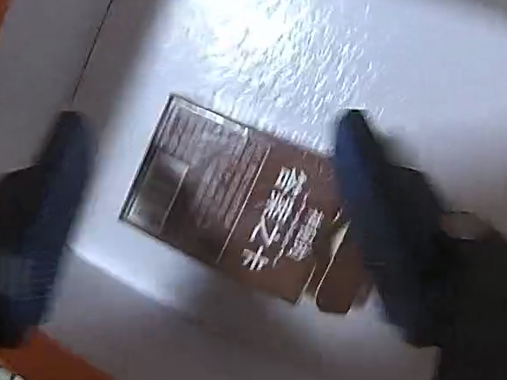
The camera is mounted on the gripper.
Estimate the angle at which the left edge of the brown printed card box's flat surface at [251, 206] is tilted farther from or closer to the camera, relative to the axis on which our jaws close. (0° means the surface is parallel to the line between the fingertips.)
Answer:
18° farther from the camera.
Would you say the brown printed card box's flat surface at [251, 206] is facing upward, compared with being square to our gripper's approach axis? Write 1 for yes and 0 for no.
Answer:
1
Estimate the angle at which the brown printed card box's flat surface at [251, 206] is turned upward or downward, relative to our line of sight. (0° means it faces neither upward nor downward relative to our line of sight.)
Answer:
8° downward.
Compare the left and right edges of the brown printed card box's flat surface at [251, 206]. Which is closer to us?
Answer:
The right edge.
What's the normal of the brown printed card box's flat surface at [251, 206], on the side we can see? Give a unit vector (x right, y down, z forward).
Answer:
x=-0.23, y=0.10, z=-0.97
